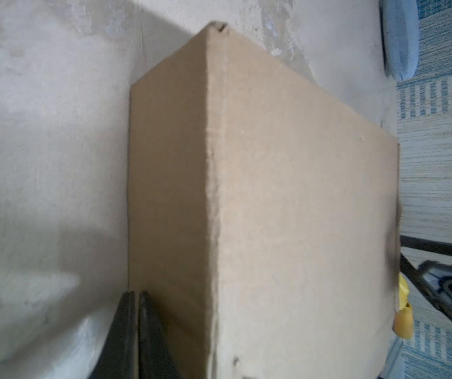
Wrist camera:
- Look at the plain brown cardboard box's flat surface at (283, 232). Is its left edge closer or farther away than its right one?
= closer
